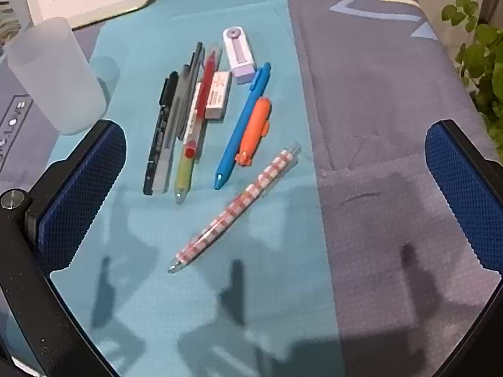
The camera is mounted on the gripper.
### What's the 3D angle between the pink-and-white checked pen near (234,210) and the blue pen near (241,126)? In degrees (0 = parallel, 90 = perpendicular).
26°

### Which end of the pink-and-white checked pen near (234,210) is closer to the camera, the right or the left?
the left end

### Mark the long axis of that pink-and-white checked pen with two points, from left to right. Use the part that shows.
(169,271) and (297,145)

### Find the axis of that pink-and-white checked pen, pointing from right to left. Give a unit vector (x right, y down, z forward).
x=-0.67, y=0.71, z=-0.22

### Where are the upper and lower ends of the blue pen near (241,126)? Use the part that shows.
(266,62) and (216,190)

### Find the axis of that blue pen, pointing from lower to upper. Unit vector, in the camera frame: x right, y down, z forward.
x=0.29, y=-0.87, z=0.39

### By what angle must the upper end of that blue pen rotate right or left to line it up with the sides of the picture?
turn it left by 22°

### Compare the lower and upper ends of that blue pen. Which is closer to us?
the lower end

